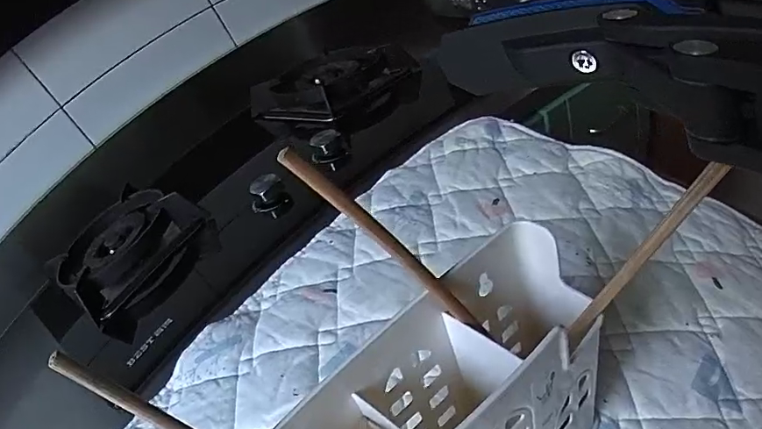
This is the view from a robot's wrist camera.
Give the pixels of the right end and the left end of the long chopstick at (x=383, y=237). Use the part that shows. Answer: (x=479, y=332) and (x=280, y=152)
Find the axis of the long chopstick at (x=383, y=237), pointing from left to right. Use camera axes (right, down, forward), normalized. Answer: [0.67, 0.66, 0.34]
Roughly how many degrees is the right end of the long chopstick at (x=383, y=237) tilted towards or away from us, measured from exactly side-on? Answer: 23 degrees away
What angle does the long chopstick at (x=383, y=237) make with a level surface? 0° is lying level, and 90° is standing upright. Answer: 64 degrees
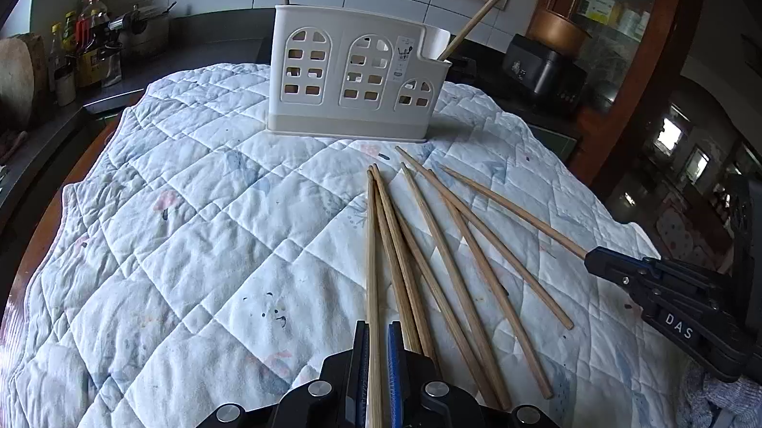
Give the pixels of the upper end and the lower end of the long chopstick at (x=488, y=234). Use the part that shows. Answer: (x=395, y=146) and (x=571, y=329)
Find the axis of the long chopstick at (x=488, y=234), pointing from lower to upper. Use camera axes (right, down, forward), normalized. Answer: [-0.55, -0.64, 0.54]
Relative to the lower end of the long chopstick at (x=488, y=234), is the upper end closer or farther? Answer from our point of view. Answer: farther
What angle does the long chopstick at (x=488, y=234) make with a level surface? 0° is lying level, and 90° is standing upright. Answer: 0 degrees
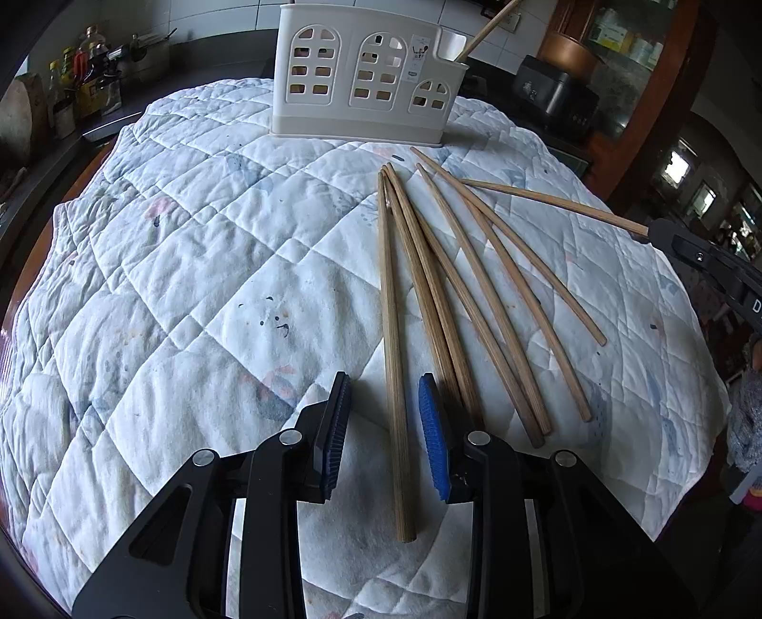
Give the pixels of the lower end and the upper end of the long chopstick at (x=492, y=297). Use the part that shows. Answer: (x=547, y=434) and (x=420, y=166)
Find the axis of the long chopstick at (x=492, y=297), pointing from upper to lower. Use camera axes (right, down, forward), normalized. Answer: [0.21, 0.83, -0.52]
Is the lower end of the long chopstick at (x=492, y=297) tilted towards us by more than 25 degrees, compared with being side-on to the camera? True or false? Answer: true
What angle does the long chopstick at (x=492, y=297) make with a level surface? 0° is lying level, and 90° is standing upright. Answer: 0 degrees
